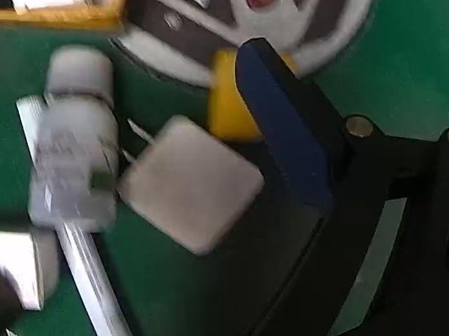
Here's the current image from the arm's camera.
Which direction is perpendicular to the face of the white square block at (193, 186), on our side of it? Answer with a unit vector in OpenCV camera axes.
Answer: [0.20, 0.01, -0.98]
